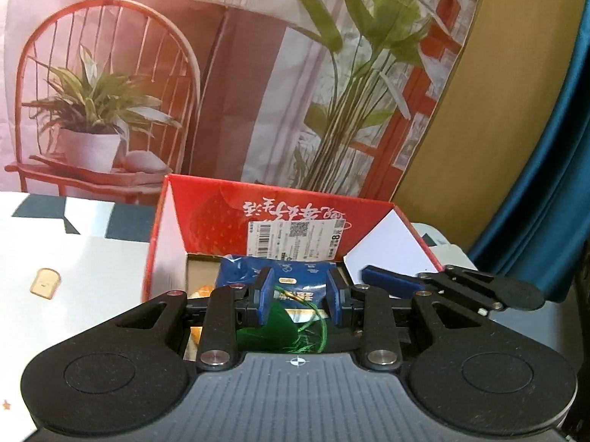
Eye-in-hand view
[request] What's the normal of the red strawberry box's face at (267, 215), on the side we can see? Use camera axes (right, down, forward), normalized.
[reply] x=0.24, y=0.60, z=-0.77
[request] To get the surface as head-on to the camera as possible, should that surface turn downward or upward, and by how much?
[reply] turn it up by 36 degrees
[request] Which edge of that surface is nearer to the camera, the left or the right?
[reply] left
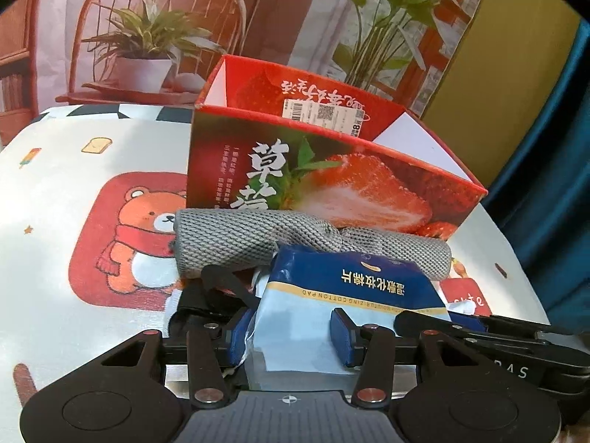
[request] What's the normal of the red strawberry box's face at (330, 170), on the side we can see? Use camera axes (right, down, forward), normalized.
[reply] x=0.13, y=0.68, z=-0.72
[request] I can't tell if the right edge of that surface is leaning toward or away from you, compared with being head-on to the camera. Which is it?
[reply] away
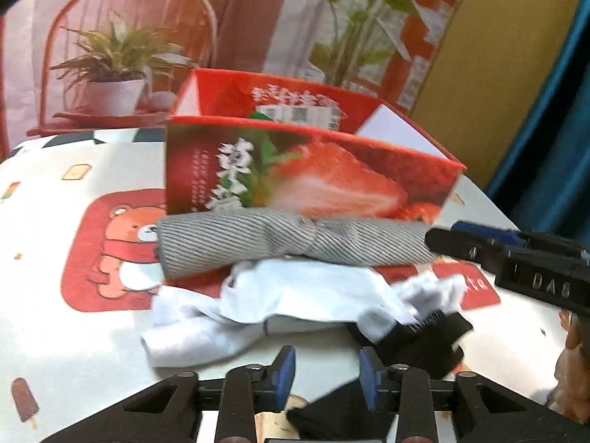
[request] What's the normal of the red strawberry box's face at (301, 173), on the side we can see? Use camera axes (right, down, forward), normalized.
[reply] x=0.19, y=0.61, z=-0.77
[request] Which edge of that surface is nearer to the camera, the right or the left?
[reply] left
